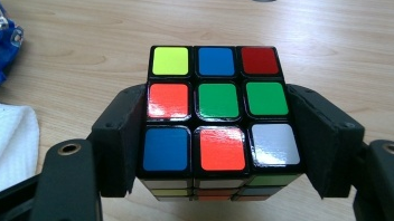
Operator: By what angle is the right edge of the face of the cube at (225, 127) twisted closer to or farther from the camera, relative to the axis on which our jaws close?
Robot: 1 deg closer.
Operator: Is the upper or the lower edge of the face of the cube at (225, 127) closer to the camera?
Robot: Lower.
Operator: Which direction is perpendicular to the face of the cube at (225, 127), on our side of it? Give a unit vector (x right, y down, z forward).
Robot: [0.00, -0.46, -0.89]
